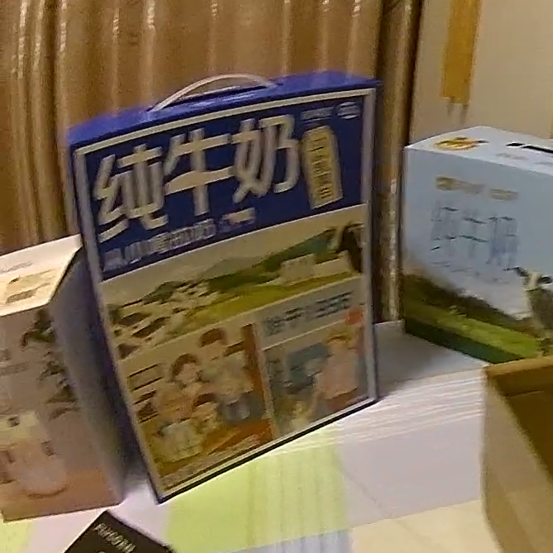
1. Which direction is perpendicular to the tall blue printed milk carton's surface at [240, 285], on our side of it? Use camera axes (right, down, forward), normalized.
[0.36, 0.32, -0.88]
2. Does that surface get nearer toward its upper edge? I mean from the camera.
yep
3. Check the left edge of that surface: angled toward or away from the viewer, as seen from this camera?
toward the viewer
